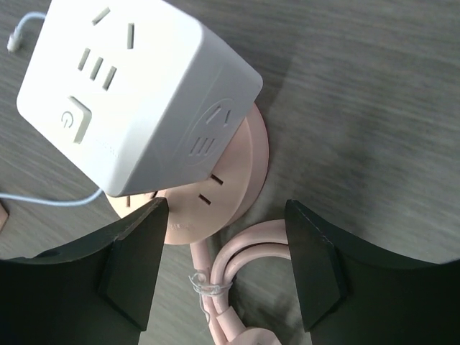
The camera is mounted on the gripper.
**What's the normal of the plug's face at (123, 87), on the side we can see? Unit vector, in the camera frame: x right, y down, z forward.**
(-0.32, 0.10, -0.94)

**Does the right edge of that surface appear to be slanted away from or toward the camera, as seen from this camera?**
Toward.

